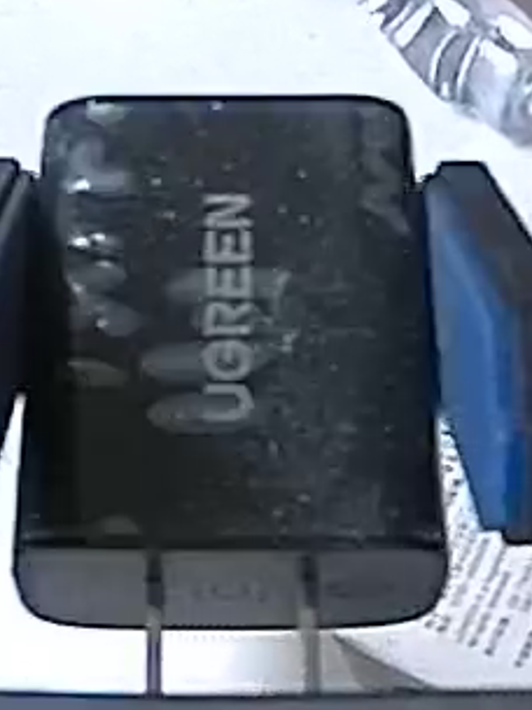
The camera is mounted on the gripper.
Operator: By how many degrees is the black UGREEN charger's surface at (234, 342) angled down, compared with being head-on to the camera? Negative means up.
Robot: -23
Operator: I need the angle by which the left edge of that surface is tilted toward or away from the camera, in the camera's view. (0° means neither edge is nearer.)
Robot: 1° away
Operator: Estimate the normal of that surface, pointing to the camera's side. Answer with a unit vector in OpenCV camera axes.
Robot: x=0.00, y=-0.39, z=-0.92
